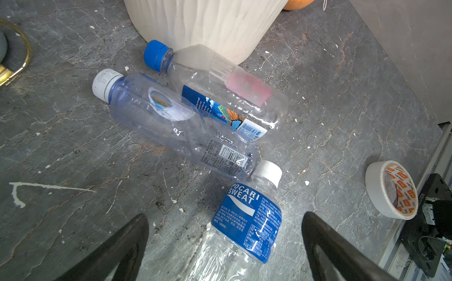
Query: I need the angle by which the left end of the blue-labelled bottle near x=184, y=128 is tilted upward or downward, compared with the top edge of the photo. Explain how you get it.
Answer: Ends: left x=98, y=72; right x=251, y=171
Result: 33° up
